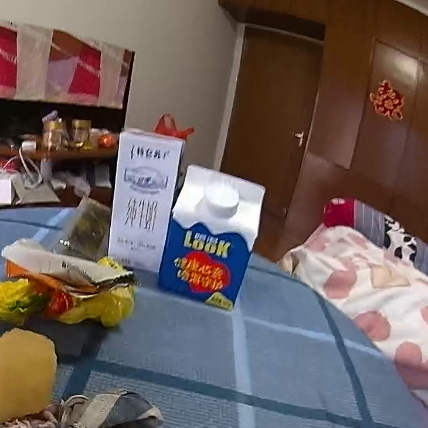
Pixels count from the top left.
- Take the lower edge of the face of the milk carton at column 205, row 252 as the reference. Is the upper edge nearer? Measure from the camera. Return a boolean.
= true
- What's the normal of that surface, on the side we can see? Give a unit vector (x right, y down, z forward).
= [-0.05, 0.19, -0.98]
